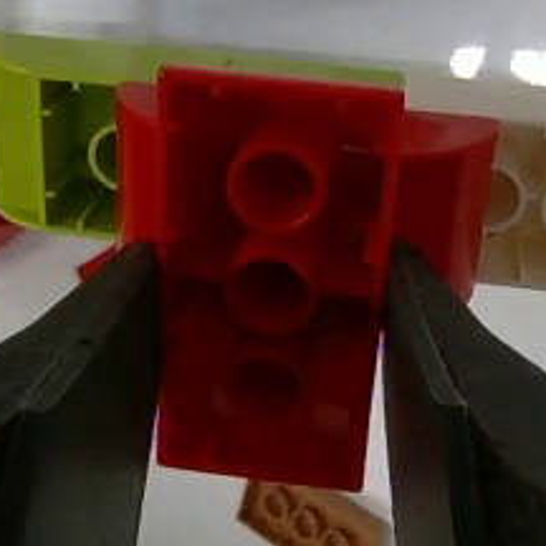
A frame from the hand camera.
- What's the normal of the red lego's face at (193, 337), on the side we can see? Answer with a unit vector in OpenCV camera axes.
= x=-0.05, y=0.44, z=-0.90
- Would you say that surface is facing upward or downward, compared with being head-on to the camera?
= Down
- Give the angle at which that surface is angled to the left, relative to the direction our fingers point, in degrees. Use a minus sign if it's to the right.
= 0
